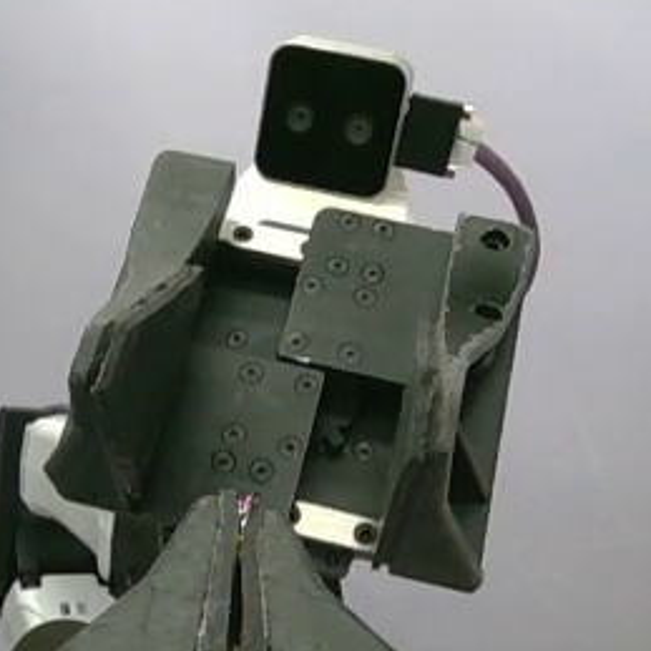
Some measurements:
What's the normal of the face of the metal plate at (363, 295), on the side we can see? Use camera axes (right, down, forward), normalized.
[0.03, -0.47, -0.88]
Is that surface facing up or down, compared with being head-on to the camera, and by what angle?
30° up
